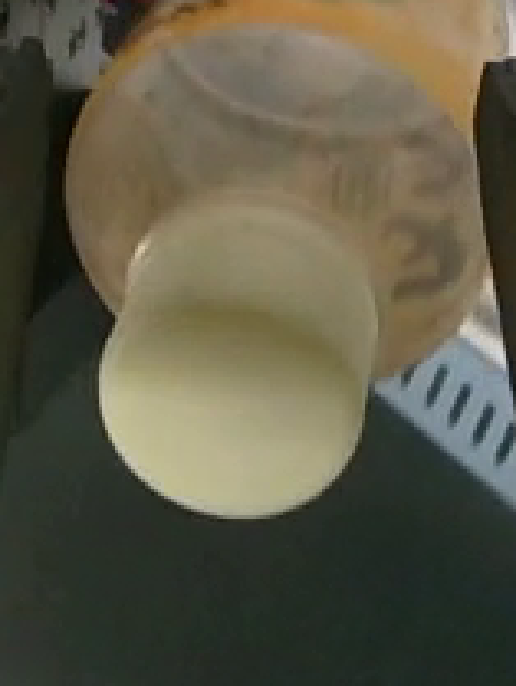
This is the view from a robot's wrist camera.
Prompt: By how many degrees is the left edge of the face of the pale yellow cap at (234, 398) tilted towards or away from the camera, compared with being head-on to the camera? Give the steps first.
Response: Normal (right, down, forward): (-0.09, 0.45, -0.89)
Result: 7° away

